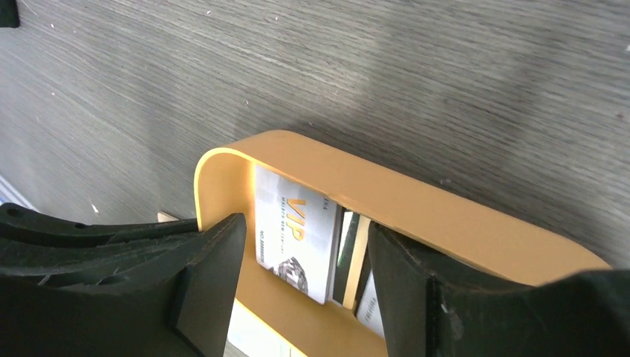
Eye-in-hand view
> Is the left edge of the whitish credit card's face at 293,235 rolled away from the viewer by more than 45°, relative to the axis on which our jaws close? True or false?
False.
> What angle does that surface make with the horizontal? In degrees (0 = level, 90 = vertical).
2°.
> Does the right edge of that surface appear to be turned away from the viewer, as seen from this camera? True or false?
False.
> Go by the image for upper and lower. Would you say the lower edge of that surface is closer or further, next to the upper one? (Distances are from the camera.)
Further.
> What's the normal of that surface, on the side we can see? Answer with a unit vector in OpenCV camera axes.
x=-0.51, y=0.35, z=-0.79
